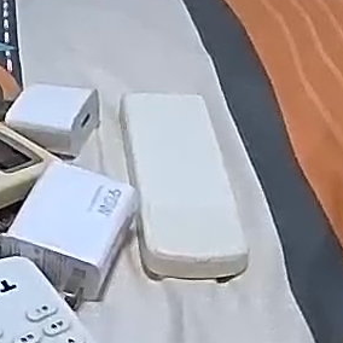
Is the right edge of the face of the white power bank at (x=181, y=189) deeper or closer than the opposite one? deeper
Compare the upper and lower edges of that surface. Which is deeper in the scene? the upper edge
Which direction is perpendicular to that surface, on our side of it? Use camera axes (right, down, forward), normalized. (0.15, -0.78, -0.61)
